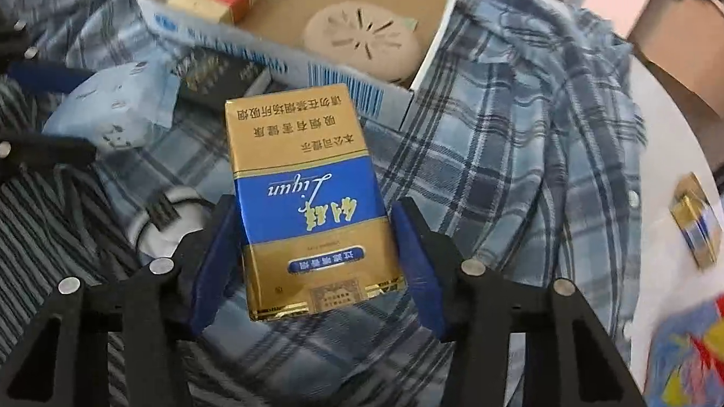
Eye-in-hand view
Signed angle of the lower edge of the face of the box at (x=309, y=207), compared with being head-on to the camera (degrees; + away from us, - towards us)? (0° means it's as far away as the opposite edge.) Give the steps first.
Normal (right, down, forward): x=0.20, y=-0.25, z=-0.95
Result: -14
